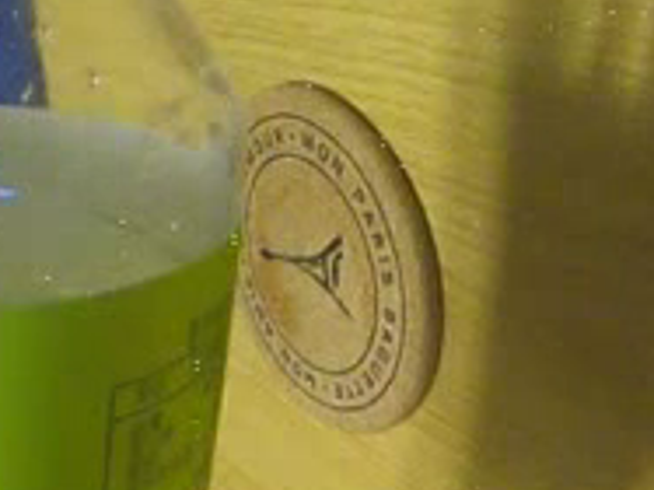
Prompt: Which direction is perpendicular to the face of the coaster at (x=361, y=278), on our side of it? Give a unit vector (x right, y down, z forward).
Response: (-0.82, 0.27, -0.51)

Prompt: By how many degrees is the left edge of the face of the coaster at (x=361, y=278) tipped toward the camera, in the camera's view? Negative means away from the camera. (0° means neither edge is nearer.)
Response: -57

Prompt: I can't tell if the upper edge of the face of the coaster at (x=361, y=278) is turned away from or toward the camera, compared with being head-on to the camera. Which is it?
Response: toward

